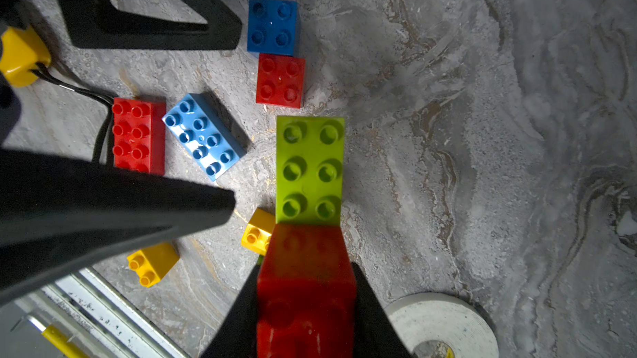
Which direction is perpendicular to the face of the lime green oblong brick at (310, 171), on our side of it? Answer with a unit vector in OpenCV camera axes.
x=0.04, y=0.21, z=-0.98
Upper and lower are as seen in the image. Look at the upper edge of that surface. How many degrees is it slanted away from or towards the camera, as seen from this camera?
10 degrees towards the camera.
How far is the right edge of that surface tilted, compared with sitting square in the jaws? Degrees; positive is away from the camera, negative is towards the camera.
0
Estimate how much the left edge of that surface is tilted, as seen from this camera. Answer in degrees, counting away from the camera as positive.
0
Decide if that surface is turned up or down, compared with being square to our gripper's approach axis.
Up.
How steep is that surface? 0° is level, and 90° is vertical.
6 degrees.
